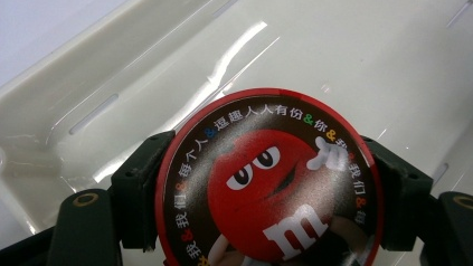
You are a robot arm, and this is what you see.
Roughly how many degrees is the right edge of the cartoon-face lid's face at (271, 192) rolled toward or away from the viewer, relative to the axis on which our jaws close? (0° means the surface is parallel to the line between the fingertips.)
Away from the viewer by 1 deg
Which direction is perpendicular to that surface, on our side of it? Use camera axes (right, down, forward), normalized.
(0.01, -0.13, -0.99)
